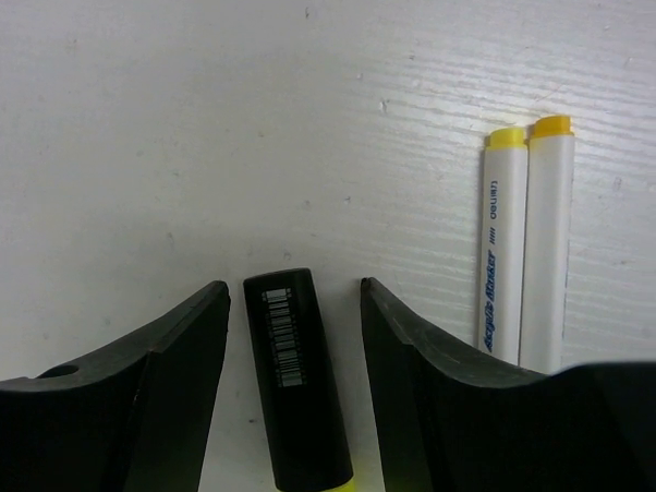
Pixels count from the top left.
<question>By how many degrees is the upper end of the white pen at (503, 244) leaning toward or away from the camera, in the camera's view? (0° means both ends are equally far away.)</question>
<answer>toward the camera by 2 deg</answer>
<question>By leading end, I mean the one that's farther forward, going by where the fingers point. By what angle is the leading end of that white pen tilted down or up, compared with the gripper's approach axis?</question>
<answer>up by 41 deg</answer>
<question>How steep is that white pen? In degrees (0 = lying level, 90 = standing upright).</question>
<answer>2 deg</answer>
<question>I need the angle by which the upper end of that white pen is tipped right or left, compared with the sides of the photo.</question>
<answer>right by 3 deg</answer>
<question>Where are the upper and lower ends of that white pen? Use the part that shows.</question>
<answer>(509, 128) and (496, 360)</answer>
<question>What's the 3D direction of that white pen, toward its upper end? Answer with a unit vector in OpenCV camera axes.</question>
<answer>x=0.04, y=-1.00, z=-0.05</answer>
